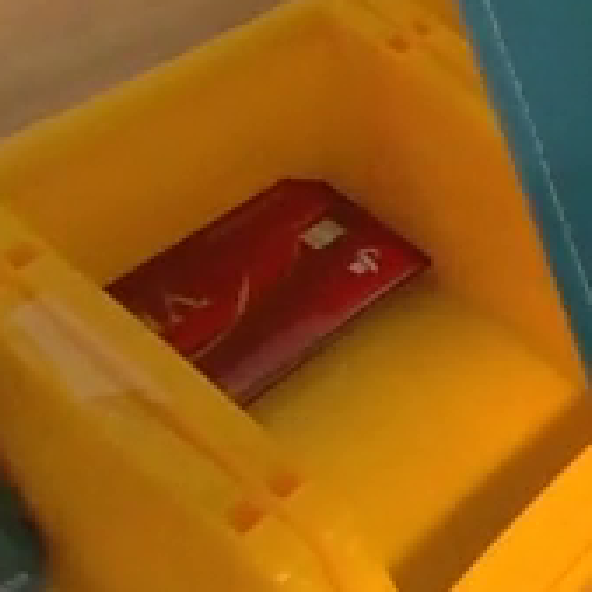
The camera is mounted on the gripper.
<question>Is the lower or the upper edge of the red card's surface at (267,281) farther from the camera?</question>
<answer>upper</answer>
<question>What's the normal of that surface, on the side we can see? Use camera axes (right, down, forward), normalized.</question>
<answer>x=-0.01, y=-0.62, z=-0.79</answer>
